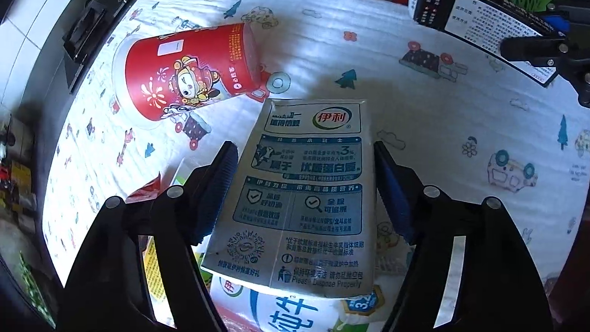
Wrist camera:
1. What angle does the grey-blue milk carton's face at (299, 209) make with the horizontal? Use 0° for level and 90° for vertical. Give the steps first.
Normal (right, down, forward): x=-0.15, y=-0.56, z=-0.81
Up: x=-0.29, y=-0.15, z=-0.95
Result: 27 deg
